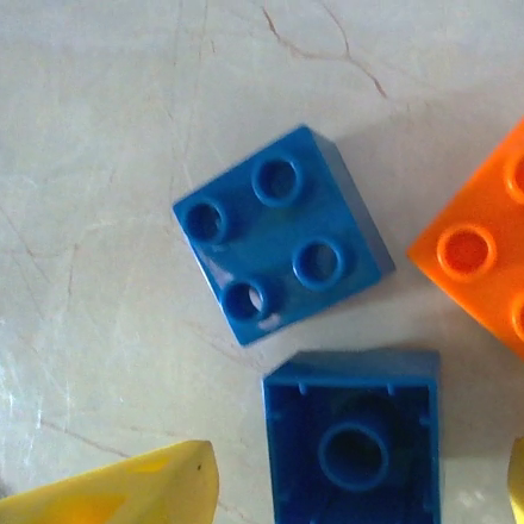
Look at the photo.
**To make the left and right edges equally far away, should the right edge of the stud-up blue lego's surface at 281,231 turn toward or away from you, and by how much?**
turn it away from me by 16 degrees

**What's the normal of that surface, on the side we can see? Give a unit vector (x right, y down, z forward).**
(-0.32, 0.05, -0.95)

